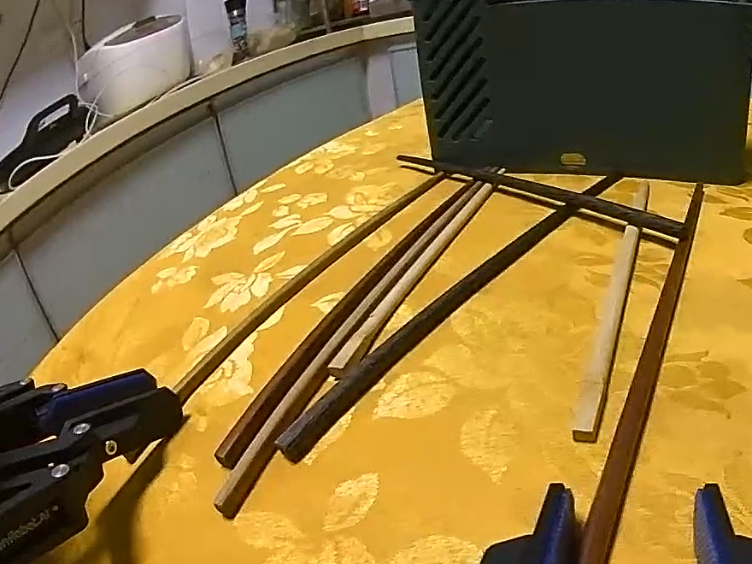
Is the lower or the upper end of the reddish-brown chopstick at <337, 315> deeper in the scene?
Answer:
The upper end.
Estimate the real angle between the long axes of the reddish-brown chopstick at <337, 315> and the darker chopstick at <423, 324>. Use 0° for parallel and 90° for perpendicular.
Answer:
15 deg.
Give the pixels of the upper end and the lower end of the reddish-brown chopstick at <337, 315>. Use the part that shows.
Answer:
<473, 180> and <220, 464>
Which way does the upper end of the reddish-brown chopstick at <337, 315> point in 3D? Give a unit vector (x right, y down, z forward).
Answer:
(0.51, -0.52, 0.68)
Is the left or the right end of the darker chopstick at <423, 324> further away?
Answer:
The right end.
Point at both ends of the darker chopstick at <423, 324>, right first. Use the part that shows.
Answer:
<575, 205> and <283, 454>
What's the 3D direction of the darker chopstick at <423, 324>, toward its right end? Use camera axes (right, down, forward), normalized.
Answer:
(0.71, -0.49, 0.51)
